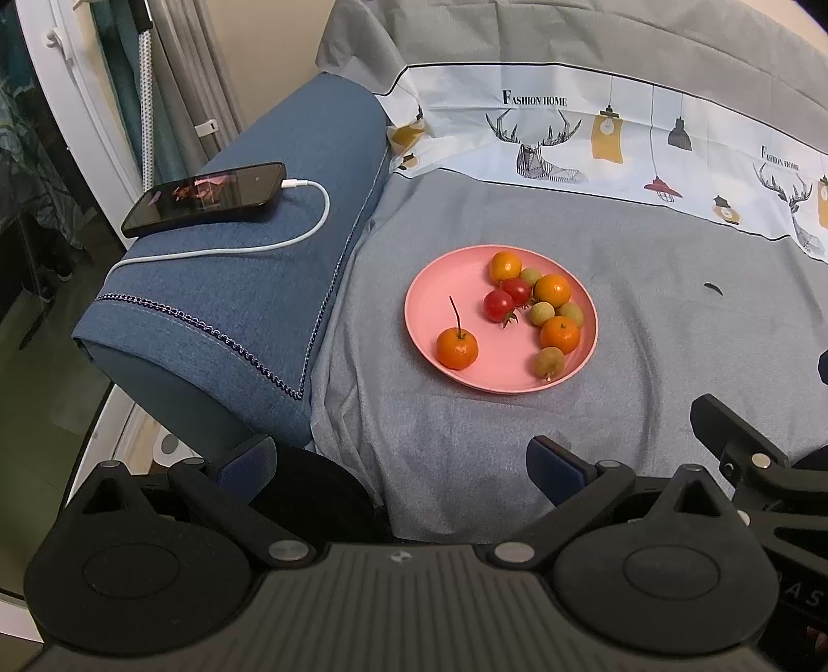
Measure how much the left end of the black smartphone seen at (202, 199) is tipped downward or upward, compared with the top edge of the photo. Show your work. Ends: left (120, 225); right (287, 180)
Result: down by 15 degrees
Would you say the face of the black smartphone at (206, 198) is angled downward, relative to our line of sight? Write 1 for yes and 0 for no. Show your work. Normal (right, down, forward): (0.02, -0.57, -0.82)
Result: 0
